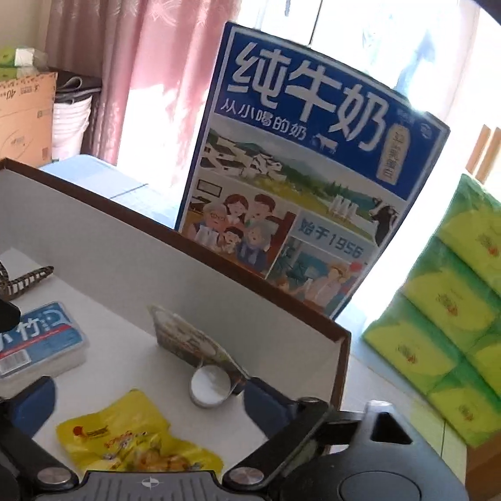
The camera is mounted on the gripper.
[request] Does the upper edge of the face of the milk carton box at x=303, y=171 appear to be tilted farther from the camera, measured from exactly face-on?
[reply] No.
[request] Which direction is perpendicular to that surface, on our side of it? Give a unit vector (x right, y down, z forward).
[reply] [-0.13, 0.52, -0.85]
